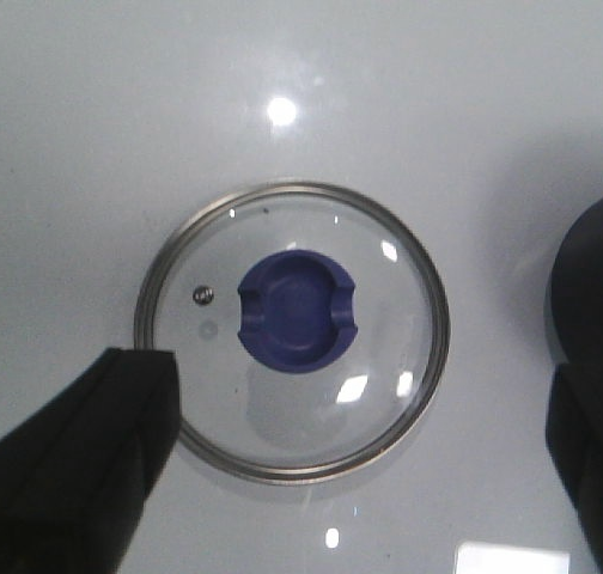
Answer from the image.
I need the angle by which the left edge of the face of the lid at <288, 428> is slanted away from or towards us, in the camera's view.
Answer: 0 degrees.
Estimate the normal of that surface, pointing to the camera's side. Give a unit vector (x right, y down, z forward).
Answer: (0.02, -0.19, -0.98)
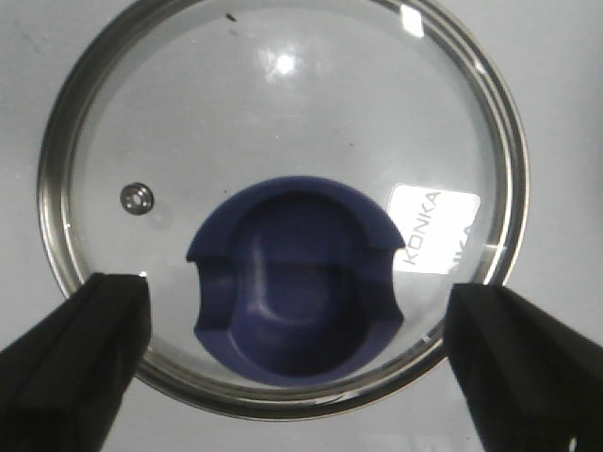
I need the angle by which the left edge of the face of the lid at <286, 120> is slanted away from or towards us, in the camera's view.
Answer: Towards by 3 degrees.
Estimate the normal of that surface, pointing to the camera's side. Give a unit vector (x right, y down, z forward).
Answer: (0.08, 0.34, -0.94)
